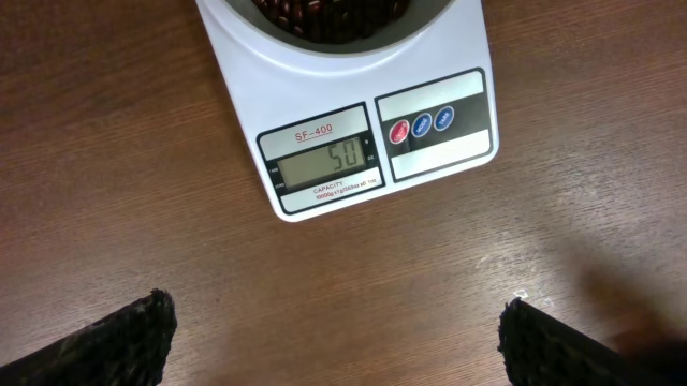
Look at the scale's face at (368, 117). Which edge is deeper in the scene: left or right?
right

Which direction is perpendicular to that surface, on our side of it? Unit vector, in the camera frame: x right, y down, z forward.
[0.11, 0.33, -0.94]

